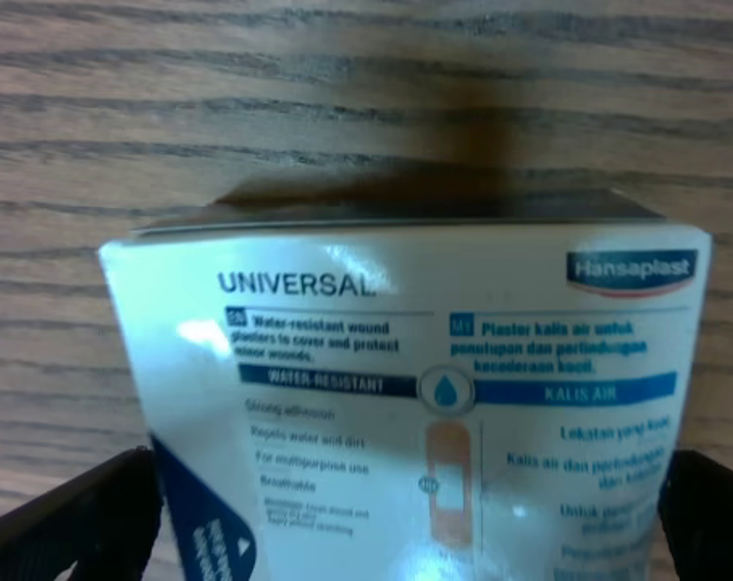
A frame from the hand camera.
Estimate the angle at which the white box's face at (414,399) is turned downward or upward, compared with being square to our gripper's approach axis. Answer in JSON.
{"direction": "up", "degrees": 6}

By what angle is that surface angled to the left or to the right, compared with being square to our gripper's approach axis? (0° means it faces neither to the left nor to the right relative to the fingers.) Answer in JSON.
{"direction": "left", "degrees": 7}

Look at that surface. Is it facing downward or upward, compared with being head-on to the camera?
Down.

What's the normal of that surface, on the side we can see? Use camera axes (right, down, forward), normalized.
(-0.19, 0.32, -0.93)

